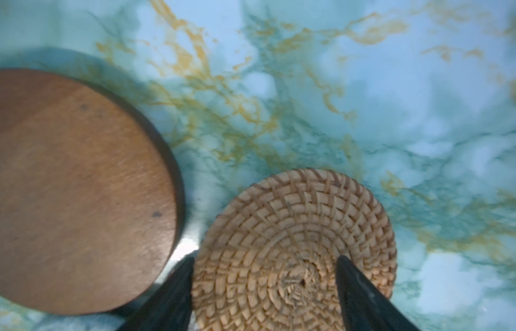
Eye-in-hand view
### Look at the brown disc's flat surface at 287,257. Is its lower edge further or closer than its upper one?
Further

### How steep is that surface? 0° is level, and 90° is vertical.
6°

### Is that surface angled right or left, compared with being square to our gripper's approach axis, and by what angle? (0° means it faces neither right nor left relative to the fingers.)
Right by 9°

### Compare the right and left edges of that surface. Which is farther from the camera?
The right edge

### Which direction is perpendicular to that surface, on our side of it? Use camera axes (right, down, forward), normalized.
[0.13, 0.16, -0.98]

